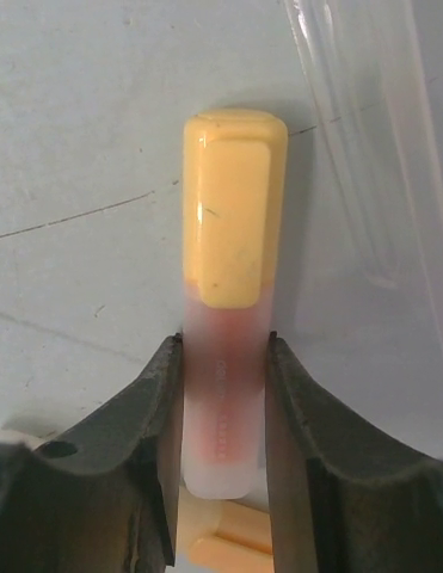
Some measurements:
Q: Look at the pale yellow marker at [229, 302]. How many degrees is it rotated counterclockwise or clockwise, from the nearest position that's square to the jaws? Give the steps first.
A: Ends: upper [240, 109]; lower [217, 498]
Axis, lower to upper (right, down, forward): (0.05, -0.89, -0.46)
Fingers: (0.01, -0.78, 0.63)
Result: 3° clockwise
